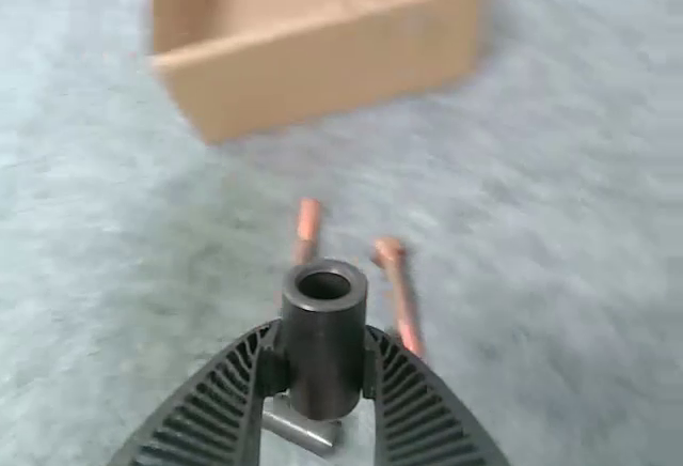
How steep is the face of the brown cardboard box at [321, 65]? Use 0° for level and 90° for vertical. 90°
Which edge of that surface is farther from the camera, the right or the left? The right edge
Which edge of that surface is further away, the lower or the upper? The lower edge
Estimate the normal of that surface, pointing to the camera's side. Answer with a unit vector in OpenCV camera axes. (0.16, 0.85, -0.51)
